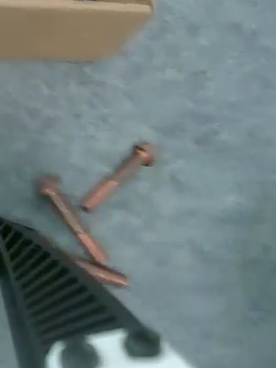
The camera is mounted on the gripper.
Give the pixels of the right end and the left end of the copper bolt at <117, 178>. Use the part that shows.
<153, 145> and <83, 209>
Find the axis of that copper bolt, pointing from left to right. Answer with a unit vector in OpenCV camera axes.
x=0.62, y=-0.61, z=0.49
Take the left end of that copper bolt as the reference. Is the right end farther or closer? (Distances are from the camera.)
farther
